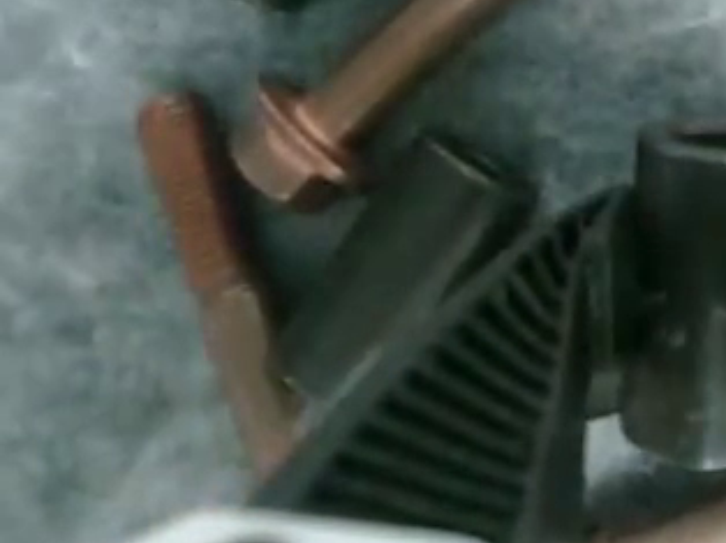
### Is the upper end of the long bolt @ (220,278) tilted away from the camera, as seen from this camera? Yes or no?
Yes.

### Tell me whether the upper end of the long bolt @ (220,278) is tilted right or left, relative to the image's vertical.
Left.

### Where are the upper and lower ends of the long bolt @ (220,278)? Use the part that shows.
(163,93) and (278,467)

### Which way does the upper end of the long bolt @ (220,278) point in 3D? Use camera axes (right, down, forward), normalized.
[-0.33, -0.94, 0.11]

